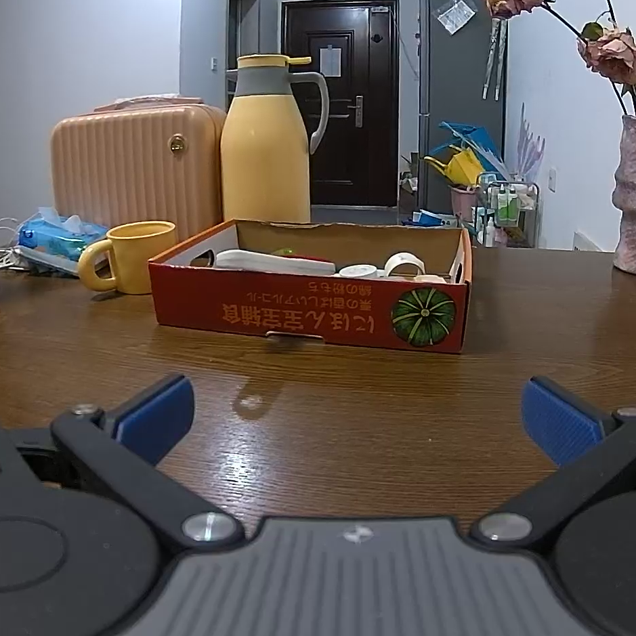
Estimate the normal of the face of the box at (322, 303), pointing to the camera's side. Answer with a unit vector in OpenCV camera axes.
x=-0.25, y=0.43, z=-0.87
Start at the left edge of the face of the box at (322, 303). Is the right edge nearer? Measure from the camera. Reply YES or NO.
YES
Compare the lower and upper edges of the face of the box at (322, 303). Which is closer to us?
the upper edge
